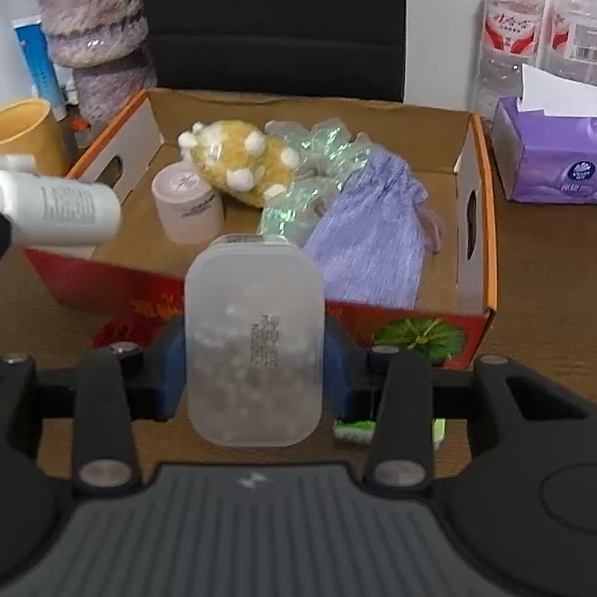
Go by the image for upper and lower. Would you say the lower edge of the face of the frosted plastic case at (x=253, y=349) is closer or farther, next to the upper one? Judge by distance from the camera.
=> farther
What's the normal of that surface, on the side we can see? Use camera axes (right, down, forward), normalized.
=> [0.09, 0.11, -0.99]
